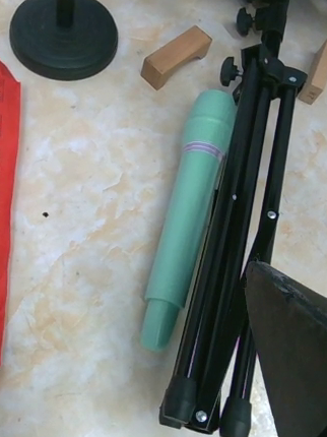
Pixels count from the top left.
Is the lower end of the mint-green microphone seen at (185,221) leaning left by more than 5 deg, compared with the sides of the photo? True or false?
true

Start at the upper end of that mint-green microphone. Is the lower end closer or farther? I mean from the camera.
closer

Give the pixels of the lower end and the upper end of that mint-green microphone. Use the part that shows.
(152,350) and (218,90)

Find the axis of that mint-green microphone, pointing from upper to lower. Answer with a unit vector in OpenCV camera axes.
x=-0.25, y=0.90, z=-0.36

